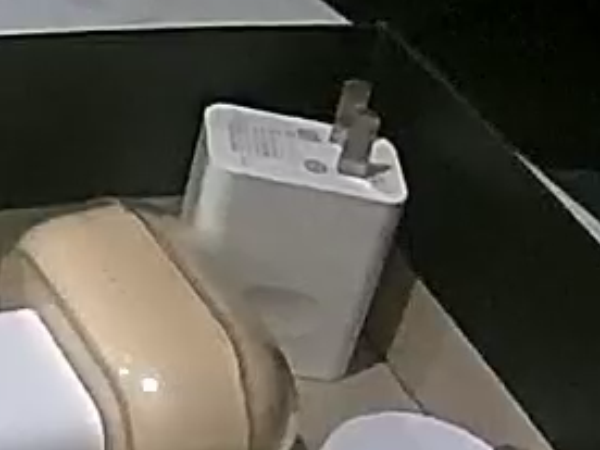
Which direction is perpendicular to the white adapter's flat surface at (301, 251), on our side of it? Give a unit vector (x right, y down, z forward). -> (0.12, 0.54, -0.83)
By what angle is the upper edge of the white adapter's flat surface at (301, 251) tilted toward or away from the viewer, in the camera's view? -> toward by 34 degrees
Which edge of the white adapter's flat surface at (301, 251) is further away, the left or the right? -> right
